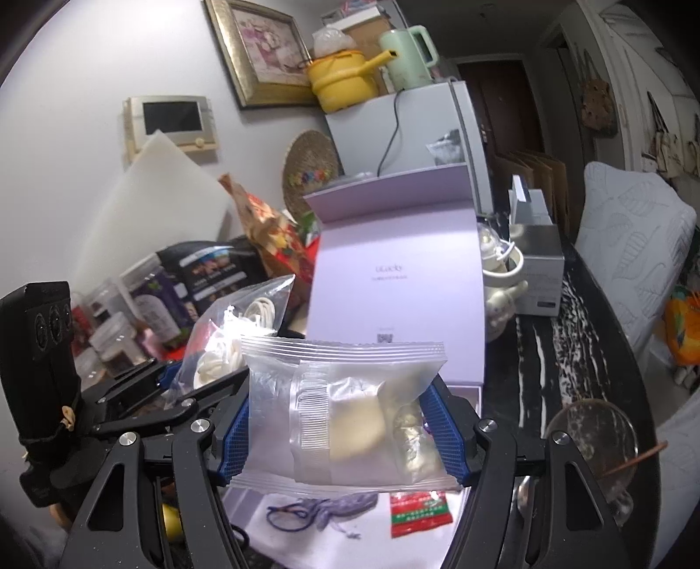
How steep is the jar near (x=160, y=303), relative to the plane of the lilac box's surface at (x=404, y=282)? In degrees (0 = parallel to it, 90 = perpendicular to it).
50°
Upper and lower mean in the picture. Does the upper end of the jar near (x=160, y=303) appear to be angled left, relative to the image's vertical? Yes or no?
yes
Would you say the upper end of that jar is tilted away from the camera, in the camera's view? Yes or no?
no
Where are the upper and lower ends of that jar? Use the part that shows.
(x=138, y=262) and (x=185, y=343)
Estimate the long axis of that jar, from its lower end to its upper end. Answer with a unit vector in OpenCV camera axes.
x=-0.29, y=-0.86, z=-0.42
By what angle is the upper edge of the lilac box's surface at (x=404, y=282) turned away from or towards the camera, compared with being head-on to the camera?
21° away
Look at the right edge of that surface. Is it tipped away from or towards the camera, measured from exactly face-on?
towards
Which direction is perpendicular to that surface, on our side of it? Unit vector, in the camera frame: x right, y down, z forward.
x=-0.45, y=-0.34, z=-0.83
